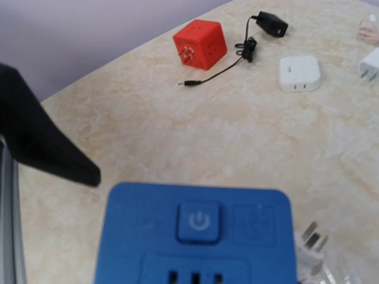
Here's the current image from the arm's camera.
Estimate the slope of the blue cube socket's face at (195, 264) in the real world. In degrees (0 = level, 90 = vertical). 17 degrees.
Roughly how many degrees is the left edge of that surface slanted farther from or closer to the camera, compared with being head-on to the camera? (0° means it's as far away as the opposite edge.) 0 degrees.
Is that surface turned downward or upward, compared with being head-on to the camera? Up.
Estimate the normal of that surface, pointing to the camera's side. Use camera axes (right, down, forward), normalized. x=-0.02, y=-0.58, z=-0.82
